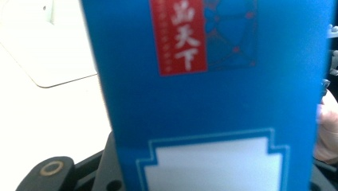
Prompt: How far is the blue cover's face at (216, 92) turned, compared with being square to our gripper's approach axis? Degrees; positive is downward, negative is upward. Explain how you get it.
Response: Normal (right, down, forward): (-0.04, 0.32, -0.95)
Fingers: (0.00, -0.30, 0.95)
Result: 1

